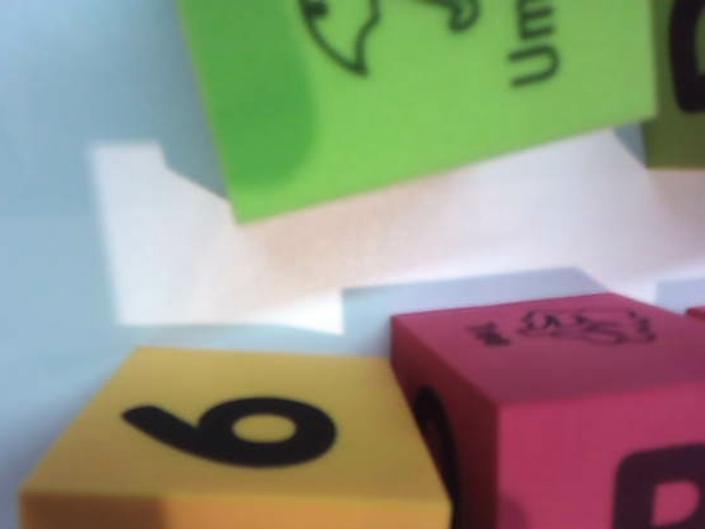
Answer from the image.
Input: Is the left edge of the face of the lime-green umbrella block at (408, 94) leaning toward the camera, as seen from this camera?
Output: yes
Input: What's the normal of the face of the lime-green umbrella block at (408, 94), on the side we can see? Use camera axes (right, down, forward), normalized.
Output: [0.23, 0.18, -0.96]
